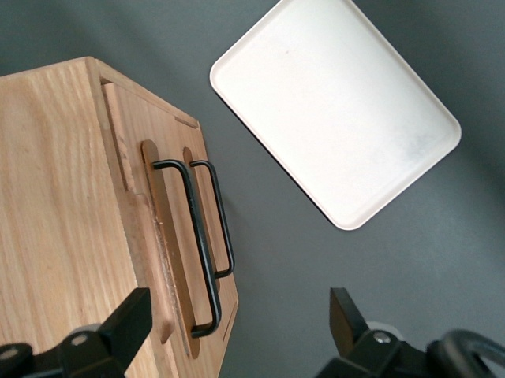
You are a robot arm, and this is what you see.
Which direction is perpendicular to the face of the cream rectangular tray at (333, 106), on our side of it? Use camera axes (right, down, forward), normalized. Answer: [-0.09, 0.08, -0.99]
